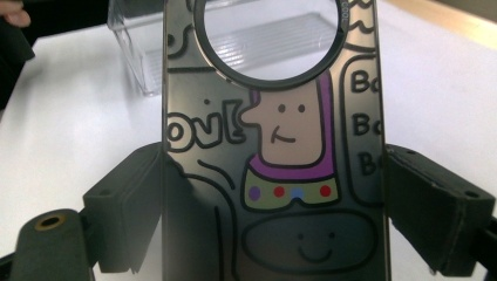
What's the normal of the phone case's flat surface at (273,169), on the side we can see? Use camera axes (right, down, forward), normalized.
x=-0.04, y=-0.07, z=-1.00
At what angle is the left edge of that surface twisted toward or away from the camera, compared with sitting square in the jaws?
3° away
